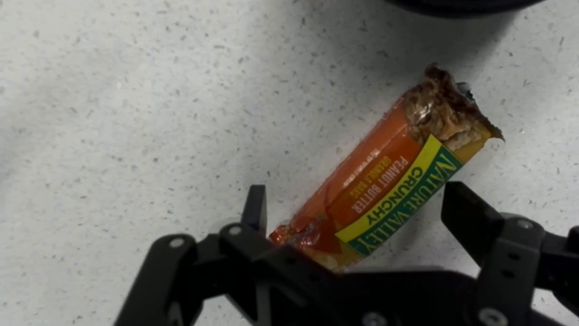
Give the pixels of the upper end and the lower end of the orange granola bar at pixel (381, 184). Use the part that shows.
(474, 89) and (298, 270)
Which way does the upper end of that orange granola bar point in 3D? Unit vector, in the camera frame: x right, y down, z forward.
[0.65, -0.73, -0.21]
